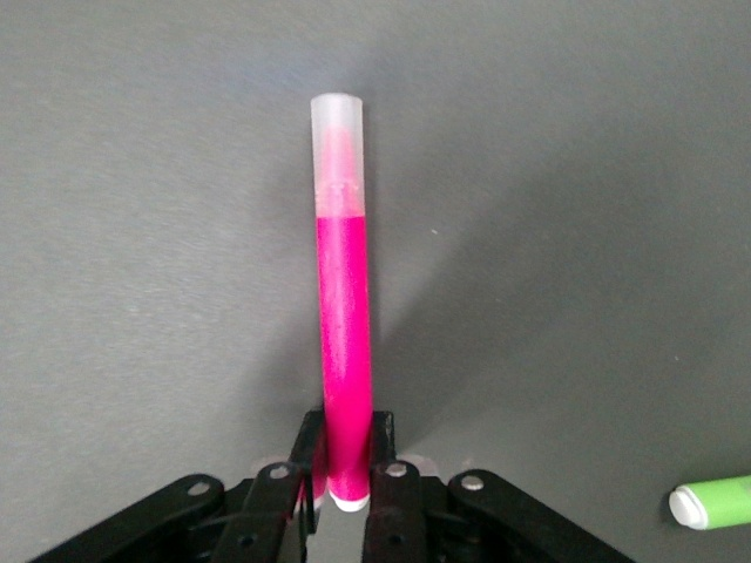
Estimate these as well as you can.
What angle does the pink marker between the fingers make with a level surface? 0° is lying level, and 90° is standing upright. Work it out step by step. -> Ends: upper (334, 94); lower (353, 511)
Axis, lower to upper (right, down, forward): [-0.03, -0.99, -0.11]
Up: [0.08, 0.15, -0.99]
Result: 3°.
